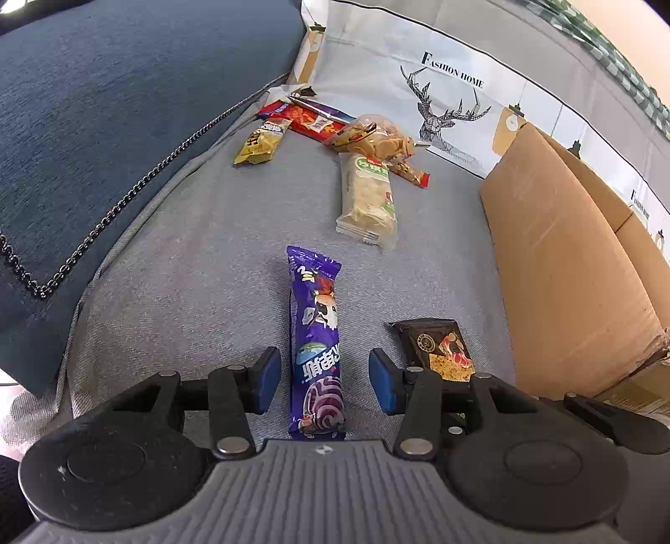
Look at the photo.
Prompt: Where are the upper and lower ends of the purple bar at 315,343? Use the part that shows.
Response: 315,245 and 315,441

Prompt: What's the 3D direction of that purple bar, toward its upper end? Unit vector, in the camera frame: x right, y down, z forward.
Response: (-0.03, -0.79, 0.61)

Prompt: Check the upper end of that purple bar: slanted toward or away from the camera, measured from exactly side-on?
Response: Away from the camera.

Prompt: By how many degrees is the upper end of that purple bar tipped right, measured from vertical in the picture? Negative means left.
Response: 0

